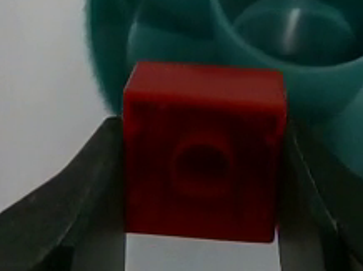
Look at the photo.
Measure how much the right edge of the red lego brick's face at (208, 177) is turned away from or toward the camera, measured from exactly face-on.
Toward the camera by 1 degree
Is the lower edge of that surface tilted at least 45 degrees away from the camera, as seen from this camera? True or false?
False
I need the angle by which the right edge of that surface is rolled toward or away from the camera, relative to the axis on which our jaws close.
Toward the camera by 1 degree
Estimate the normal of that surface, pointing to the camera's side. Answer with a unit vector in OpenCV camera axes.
x=-0.05, y=0.48, z=-0.87
